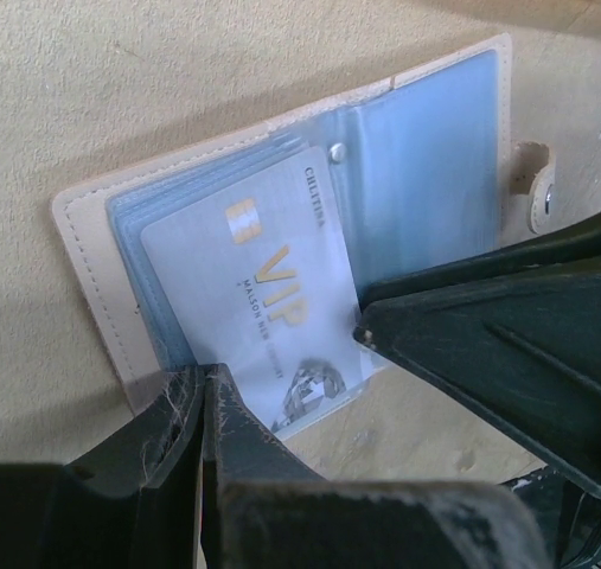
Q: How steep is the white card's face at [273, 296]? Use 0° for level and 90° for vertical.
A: 5°
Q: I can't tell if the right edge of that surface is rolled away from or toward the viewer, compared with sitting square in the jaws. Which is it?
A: Away from the viewer
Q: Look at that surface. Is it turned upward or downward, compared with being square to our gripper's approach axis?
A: Upward
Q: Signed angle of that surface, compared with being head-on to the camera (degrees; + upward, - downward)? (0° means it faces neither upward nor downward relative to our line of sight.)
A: -19
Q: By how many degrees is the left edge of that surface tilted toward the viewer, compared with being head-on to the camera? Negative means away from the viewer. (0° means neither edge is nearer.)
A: 28
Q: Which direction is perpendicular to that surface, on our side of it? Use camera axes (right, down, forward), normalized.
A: [0.50, 0.27, -0.83]
